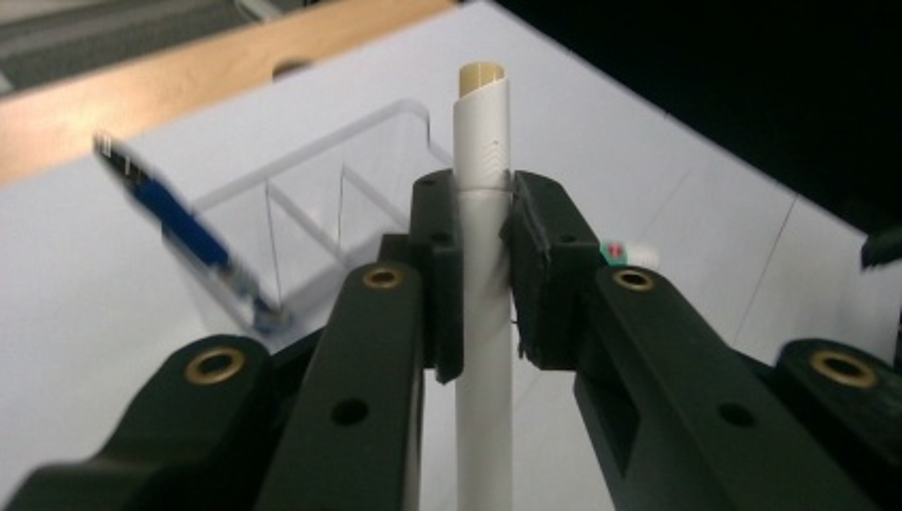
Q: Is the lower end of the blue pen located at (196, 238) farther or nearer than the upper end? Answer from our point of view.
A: farther
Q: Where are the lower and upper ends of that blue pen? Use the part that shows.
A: (282, 324) and (94, 136)
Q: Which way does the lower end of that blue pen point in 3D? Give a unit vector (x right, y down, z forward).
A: x=0.28, y=0.64, z=0.72
